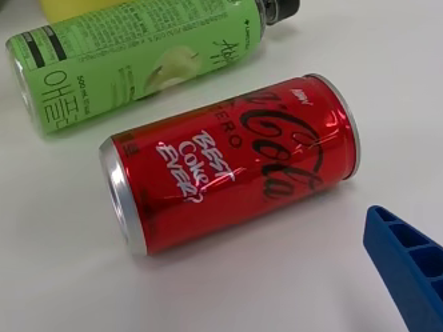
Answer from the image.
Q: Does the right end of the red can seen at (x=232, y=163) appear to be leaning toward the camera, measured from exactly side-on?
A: no
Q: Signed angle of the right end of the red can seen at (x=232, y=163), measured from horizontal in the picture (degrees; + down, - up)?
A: -20
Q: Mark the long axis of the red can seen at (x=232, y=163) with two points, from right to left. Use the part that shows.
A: (x=353, y=119) and (x=114, y=205)
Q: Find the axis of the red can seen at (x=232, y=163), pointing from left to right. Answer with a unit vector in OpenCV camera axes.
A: (0.91, -0.33, 0.25)
